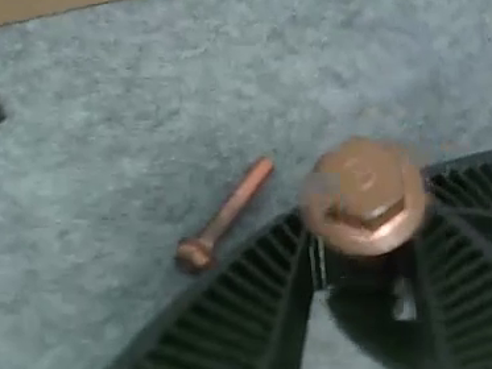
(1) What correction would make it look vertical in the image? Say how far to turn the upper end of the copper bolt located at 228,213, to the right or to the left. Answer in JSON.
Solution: {"turn": "left", "degrees": 38}
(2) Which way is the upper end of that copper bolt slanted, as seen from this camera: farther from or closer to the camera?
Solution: Farther.
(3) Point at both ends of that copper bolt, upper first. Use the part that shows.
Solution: 269,160 and 184,270
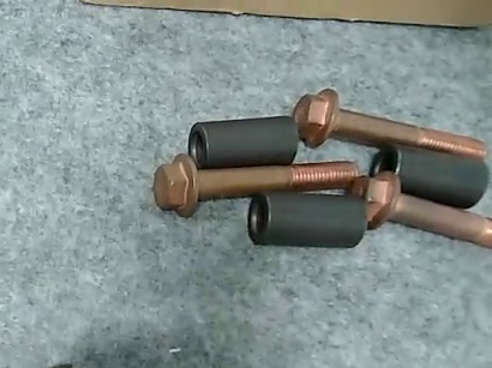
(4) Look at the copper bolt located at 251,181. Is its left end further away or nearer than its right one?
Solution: Nearer.
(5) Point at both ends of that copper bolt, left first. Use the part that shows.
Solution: 154,190 and 359,172
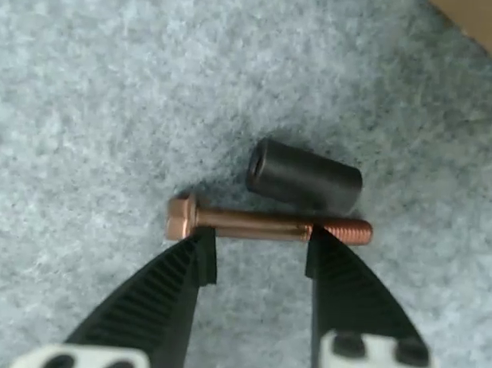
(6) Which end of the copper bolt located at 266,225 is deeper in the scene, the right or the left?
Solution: The right end.
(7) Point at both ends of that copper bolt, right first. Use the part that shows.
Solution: 372,233 and 167,217
